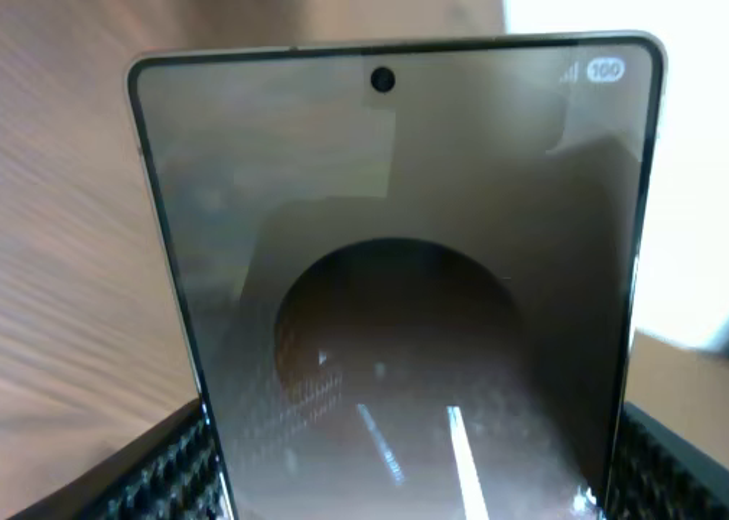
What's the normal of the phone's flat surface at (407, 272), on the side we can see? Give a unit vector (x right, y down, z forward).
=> [-0.13, 0.35, -0.93]
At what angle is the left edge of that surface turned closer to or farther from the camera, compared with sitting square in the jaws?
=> 1 deg farther from the camera.
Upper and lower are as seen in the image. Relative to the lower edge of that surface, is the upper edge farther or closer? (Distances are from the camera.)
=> Closer.
